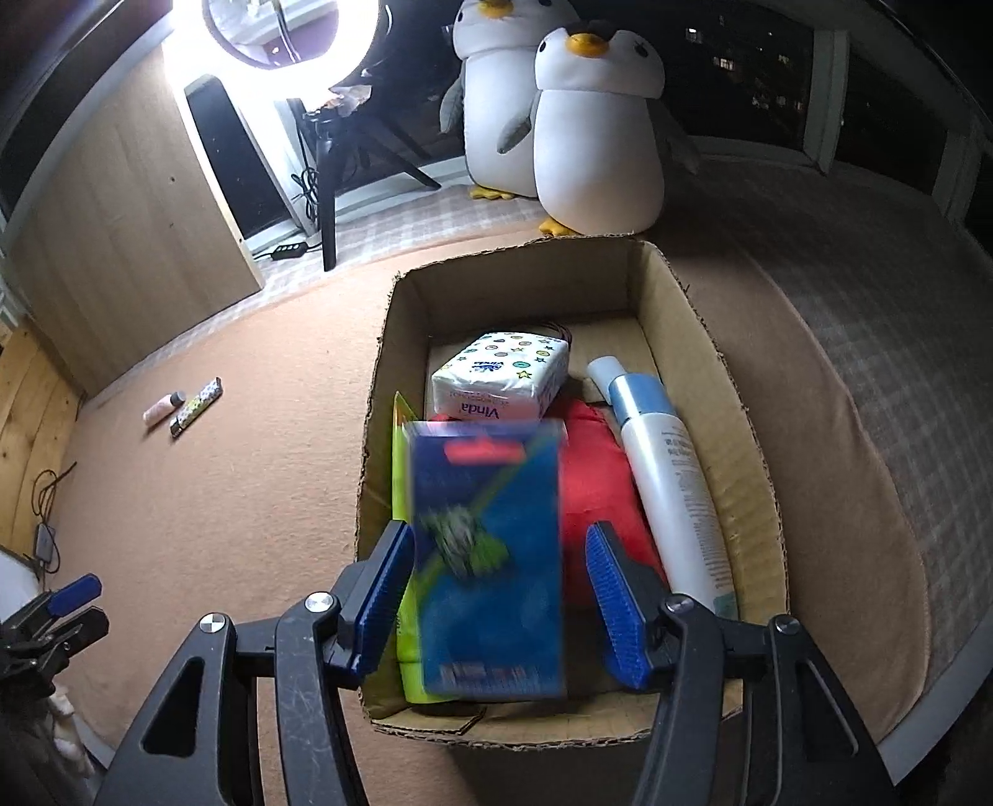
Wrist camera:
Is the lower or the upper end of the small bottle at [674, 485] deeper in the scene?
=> Upper
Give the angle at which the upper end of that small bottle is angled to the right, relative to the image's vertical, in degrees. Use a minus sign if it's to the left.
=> -19
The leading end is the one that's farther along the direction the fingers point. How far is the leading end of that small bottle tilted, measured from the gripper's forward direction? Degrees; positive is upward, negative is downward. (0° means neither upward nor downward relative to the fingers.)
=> 39
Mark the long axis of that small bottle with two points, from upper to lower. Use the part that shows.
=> [617, 348] and [715, 626]
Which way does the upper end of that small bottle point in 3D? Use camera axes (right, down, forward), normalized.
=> x=-0.11, y=-0.76, z=0.64
